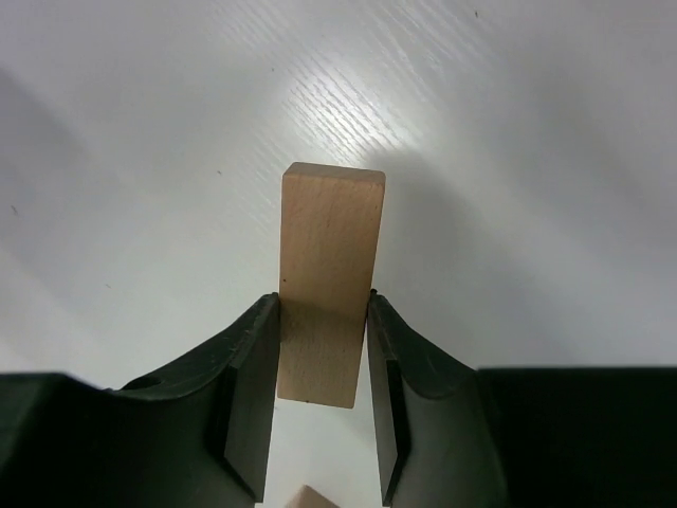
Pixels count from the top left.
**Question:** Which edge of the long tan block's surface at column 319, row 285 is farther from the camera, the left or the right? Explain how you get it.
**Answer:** Normal (right, down, forward): (-0.12, 0.39, -0.91)
Result: left

